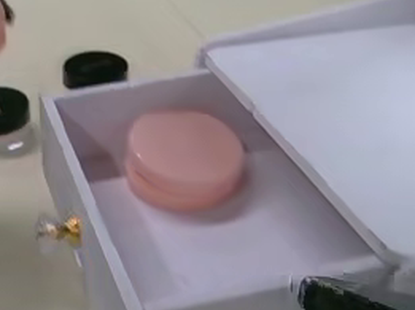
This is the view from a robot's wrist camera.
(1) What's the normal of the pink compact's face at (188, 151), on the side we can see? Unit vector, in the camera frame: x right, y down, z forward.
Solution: [0.18, -0.72, -0.67]
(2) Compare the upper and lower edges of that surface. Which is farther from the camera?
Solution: Upper.
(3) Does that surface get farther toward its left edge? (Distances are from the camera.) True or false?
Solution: False.
